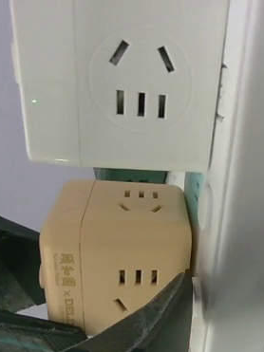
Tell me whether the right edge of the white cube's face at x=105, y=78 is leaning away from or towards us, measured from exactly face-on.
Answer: Towards
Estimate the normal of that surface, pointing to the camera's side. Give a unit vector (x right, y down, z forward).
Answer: (-0.11, 0.32, -0.94)
